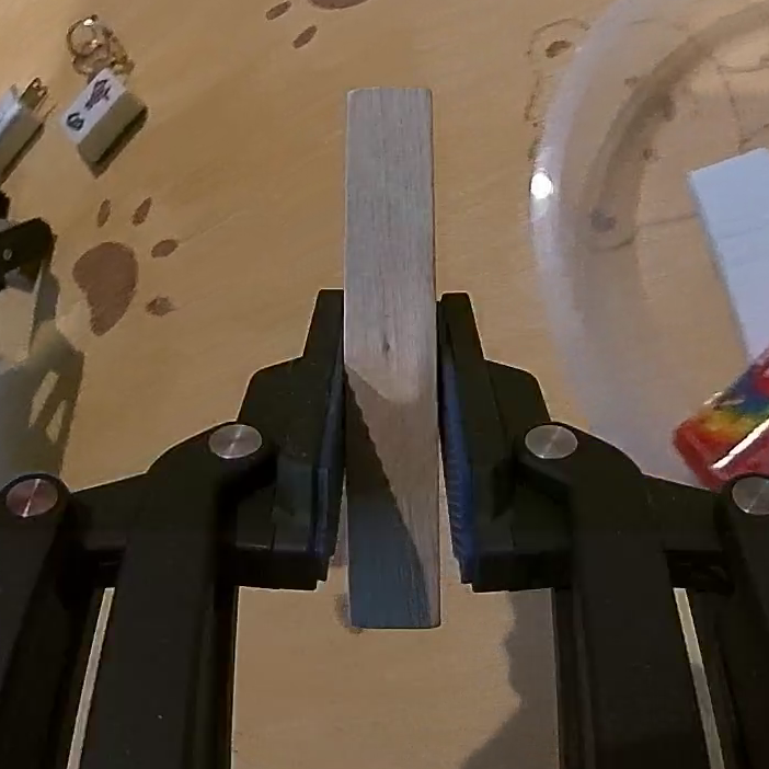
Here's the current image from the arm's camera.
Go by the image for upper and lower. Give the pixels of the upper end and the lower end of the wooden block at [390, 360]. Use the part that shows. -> [383, 89] and [399, 627]
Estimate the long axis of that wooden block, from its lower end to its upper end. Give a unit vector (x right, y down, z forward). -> [-0.03, -1.00, -0.06]
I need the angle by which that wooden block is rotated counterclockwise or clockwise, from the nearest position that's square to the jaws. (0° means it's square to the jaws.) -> 2° counterclockwise.
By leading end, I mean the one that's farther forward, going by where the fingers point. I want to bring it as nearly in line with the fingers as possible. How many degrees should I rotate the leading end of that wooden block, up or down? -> Turn it 58° down.
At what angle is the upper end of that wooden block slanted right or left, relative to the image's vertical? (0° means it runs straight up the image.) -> 2° left.
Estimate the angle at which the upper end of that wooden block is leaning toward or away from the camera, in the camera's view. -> 2° toward.
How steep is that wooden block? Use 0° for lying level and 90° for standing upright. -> 13°.
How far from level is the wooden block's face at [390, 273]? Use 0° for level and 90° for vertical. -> 23°.
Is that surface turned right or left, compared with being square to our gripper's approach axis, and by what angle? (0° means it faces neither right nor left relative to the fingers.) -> 0°.
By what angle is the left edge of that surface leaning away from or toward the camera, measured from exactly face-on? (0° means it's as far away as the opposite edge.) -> 0°.
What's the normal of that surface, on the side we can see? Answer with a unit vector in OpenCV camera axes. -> [-0.02, 0.04, -1.00]
